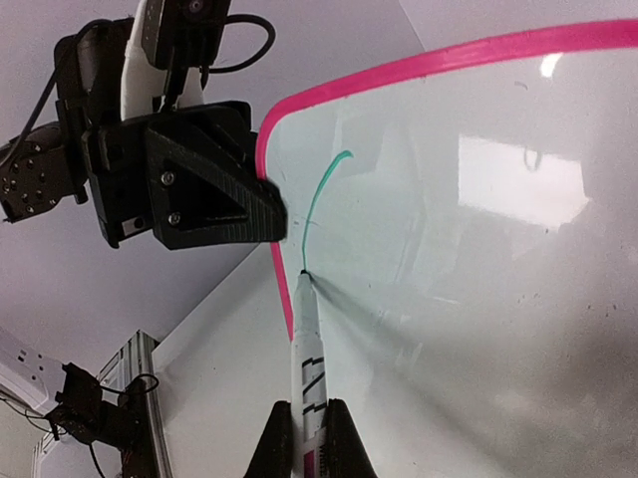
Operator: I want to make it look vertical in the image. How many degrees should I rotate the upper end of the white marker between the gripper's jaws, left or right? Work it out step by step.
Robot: Ends: upper 305,271; lower 311,477
Result: Turn it right by 2 degrees
